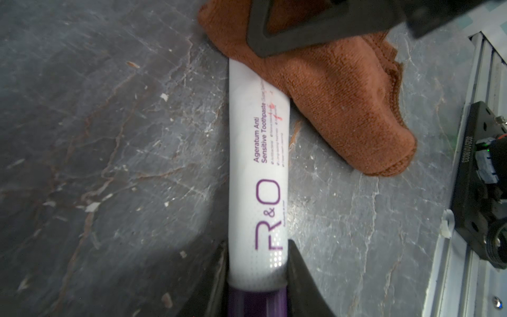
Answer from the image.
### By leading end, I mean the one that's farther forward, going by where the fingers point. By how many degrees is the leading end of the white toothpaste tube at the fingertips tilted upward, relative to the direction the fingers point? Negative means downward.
37

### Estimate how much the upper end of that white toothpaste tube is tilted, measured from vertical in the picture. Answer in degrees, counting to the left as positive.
0

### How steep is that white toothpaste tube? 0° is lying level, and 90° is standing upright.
10°

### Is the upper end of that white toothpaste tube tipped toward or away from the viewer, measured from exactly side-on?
Away from the viewer

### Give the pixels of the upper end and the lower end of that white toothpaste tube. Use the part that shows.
x=258, y=58 and x=258, y=316

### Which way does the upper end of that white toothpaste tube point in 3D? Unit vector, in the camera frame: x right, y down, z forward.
x=0.01, y=-0.91, z=0.42

